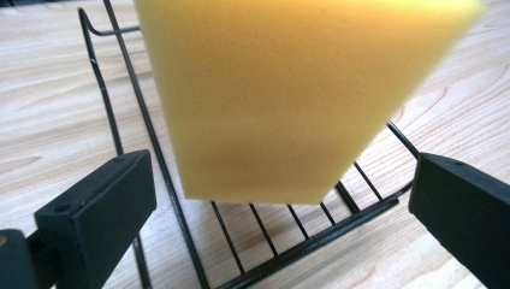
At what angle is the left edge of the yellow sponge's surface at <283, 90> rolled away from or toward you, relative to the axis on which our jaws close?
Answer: 0 deg
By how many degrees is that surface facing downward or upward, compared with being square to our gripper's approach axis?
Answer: down by 38 deg
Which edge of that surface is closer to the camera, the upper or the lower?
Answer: upper
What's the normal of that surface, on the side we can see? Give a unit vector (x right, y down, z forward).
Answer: [-0.01, 0.82, -0.57]
